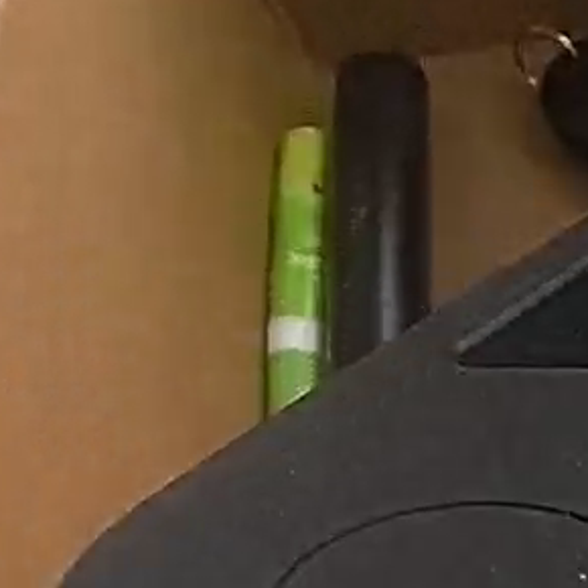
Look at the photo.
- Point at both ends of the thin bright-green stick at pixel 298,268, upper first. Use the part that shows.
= 301,119 and 304,417
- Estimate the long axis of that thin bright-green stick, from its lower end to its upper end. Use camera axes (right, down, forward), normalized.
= [0.05, -0.85, 0.52]
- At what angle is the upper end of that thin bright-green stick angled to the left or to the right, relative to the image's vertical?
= 0 degrees
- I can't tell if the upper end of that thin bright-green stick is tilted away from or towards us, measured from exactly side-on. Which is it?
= away
